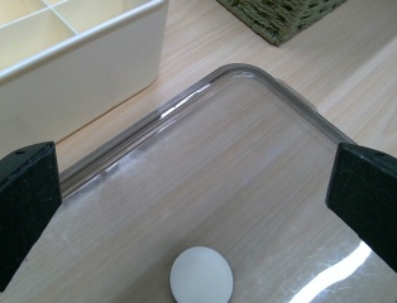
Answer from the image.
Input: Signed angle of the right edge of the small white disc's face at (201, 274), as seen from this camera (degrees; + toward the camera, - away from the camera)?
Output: -10
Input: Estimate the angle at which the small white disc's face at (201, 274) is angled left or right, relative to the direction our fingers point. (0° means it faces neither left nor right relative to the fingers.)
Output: Right by 6°.
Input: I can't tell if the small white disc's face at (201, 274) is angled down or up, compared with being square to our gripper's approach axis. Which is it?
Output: Up.
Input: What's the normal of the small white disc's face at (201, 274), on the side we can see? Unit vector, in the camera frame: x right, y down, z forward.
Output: [0.16, -0.44, -0.89]
